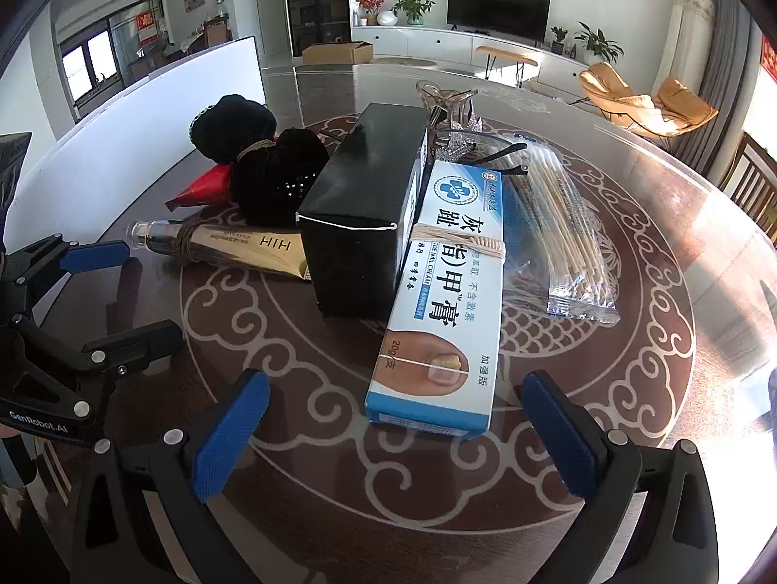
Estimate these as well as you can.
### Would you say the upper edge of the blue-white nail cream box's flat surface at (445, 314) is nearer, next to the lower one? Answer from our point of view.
no

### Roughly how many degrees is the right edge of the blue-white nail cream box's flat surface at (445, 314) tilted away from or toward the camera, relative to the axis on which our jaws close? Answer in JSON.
{"direction": "away", "degrees": 1}

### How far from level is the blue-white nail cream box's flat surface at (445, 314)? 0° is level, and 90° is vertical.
4 degrees

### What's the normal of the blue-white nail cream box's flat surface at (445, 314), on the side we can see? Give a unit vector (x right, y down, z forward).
(0.00, -0.51, -0.86)

